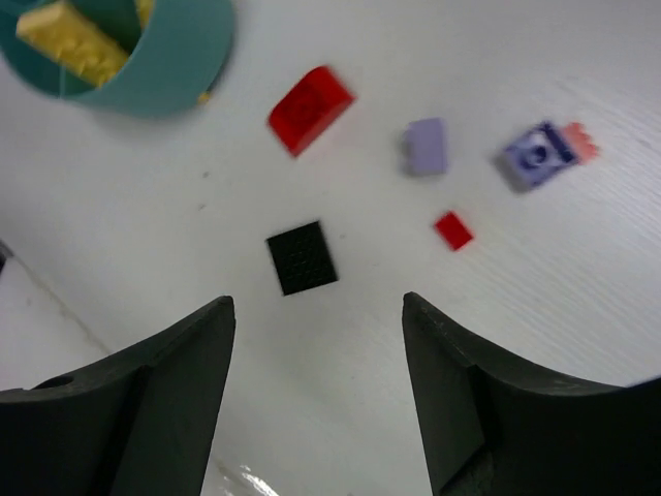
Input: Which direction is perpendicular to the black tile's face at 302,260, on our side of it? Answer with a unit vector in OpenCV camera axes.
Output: (-0.34, 0.09, -0.94)
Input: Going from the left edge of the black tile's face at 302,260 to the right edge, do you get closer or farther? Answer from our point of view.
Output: closer
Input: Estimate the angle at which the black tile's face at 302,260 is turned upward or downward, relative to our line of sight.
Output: downward by 7°
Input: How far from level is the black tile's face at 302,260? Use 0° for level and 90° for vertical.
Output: 1°
